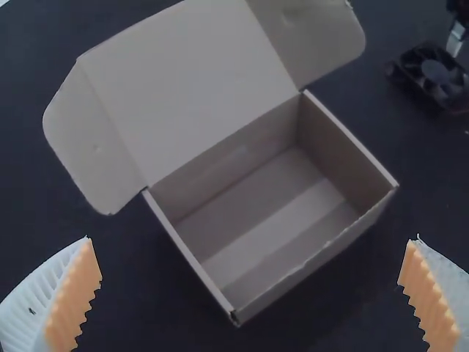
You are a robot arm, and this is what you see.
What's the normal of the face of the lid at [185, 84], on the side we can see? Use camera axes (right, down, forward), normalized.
[0.33, 0.00, -0.94]
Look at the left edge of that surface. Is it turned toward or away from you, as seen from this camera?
toward me
